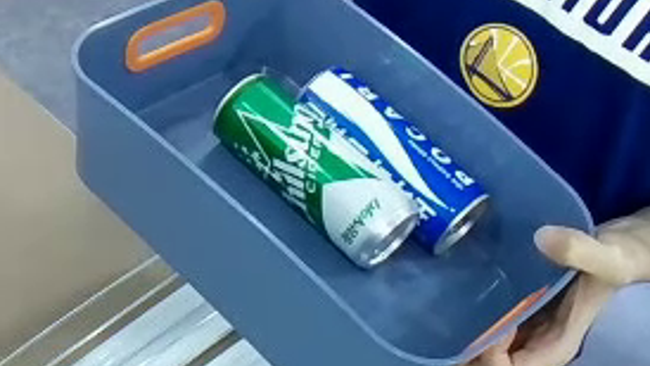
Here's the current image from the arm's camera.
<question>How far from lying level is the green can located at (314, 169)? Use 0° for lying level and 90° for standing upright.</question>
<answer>5°</answer>
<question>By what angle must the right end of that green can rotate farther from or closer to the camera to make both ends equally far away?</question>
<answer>turn it 18° farther from the camera</answer>
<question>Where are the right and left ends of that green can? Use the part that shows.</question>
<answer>(397, 247) and (227, 94)</answer>
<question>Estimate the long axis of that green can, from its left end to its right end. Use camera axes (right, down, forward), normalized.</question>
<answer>(0.70, 0.65, -0.29)</answer>
